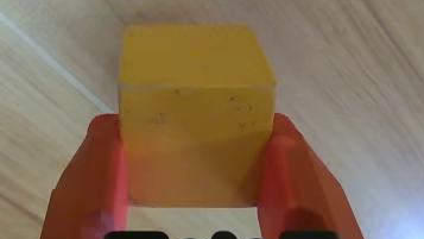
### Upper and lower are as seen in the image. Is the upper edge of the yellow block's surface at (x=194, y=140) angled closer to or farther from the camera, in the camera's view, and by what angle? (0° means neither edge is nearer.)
34 degrees closer.

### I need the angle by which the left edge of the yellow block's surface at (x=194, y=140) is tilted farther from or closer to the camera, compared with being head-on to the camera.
3 degrees closer.

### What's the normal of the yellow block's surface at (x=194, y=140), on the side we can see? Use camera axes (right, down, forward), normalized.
x=0.07, y=0.53, z=-0.85

